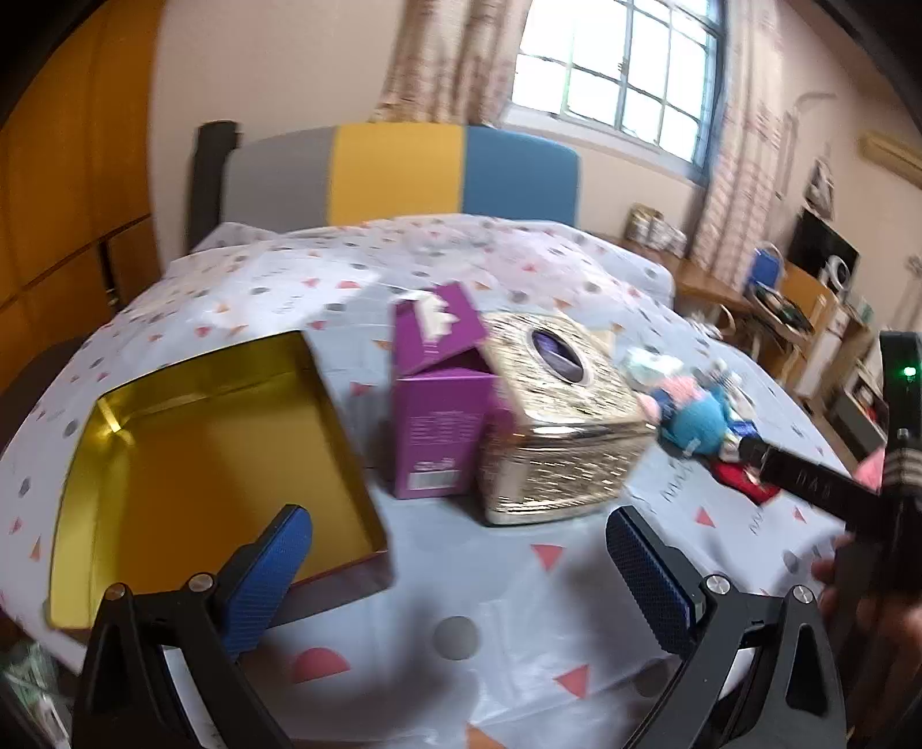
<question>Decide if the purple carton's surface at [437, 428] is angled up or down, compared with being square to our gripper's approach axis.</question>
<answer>Down.</answer>
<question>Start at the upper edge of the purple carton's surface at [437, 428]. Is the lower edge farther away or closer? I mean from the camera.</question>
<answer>Farther away.</answer>
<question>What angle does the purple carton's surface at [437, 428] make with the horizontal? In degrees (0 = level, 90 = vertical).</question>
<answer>88°.</answer>
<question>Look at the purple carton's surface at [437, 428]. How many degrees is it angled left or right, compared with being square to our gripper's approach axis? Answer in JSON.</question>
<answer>{"direction": "right", "degrees": 15}</answer>
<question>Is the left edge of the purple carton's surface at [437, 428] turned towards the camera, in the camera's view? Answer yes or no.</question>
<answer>Yes.</answer>
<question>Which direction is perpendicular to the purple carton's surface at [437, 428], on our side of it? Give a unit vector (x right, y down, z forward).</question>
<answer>(0.25, 0.56, -0.79)</answer>
